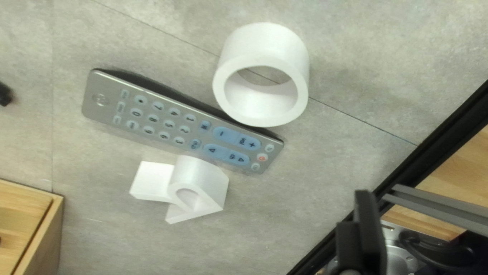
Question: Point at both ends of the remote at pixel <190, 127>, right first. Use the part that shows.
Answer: <276, 163> and <85, 82>

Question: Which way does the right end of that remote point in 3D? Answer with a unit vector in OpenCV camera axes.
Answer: [0.89, 0.38, 0.26]

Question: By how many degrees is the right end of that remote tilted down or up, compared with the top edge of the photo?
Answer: Down by 23 degrees

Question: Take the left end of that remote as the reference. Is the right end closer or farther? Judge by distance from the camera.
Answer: Farther

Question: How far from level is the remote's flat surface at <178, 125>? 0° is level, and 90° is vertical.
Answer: 5 degrees

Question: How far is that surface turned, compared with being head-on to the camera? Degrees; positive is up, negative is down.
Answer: -42

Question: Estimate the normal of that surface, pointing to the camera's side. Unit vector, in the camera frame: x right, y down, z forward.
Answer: [-0.06, 0.68, -0.73]

